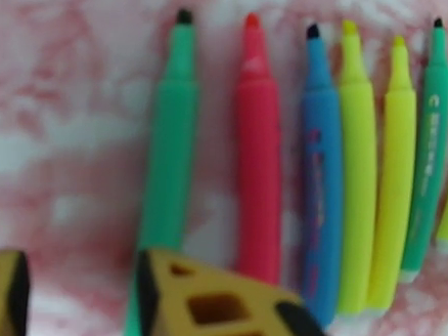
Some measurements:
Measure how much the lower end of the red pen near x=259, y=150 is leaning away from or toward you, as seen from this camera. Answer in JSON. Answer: {"direction": "away", "degrees": 1}
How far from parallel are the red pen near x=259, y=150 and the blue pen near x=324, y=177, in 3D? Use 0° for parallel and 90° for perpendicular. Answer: 2°
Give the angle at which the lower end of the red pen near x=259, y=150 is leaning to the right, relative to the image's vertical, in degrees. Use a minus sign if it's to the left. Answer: 1
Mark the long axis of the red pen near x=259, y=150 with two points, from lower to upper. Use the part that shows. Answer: x=256, y=285 and x=249, y=13
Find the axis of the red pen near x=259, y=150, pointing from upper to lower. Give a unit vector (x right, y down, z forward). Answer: [0.04, 1.00, 0.04]
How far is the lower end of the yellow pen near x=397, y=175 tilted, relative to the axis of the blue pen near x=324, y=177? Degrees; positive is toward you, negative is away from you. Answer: 7
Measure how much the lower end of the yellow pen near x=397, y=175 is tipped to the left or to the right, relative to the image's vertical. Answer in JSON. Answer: {"direction": "left", "degrees": 4}
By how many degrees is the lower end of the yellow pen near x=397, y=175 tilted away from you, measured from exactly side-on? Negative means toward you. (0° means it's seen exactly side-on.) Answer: 0
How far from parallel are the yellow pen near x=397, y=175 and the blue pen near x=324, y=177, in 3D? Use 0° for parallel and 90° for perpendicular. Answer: 8°
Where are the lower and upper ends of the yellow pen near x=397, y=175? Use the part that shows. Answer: x=375, y=310 and x=396, y=36
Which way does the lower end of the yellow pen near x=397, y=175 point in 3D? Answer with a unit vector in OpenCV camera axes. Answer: [-0.07, 1.00, -0.01]
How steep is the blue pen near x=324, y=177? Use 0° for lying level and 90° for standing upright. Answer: 1°
